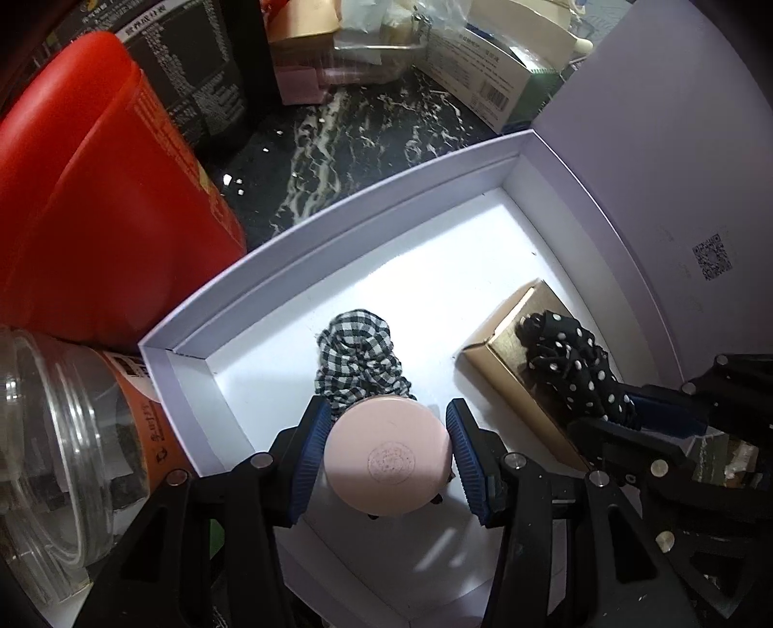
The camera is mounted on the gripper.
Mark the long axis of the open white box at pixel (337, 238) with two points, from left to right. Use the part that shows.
(154, 367) and (541, 145)
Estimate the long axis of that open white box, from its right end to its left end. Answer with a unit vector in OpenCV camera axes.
(-0.83, 0.53, -0.16)
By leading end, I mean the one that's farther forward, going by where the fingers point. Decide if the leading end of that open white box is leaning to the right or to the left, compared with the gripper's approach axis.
right
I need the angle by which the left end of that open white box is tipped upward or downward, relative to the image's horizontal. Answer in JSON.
{"direction": "down", "degrees": 30}
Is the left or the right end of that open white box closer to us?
the left end
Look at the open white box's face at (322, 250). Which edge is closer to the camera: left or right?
the left edge
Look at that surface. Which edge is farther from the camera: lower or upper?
the lower edge
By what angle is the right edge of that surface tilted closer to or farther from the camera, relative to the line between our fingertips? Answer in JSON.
{"direction": "farther", "degrees": 34}
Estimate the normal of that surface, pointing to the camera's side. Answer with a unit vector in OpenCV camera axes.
(0.56, 0.80, -0.21)
